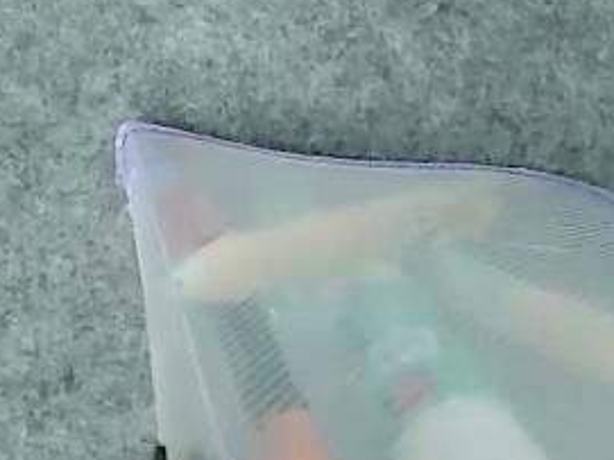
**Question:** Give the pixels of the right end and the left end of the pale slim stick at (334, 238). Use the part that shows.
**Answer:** (497, 199) and (176, 275)

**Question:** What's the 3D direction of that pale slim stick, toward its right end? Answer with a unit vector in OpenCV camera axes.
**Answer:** [0.84, -0.19, 0.51]

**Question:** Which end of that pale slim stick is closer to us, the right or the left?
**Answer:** left

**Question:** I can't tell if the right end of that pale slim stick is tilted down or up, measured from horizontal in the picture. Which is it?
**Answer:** up

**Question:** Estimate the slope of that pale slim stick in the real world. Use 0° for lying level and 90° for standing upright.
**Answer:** 19°

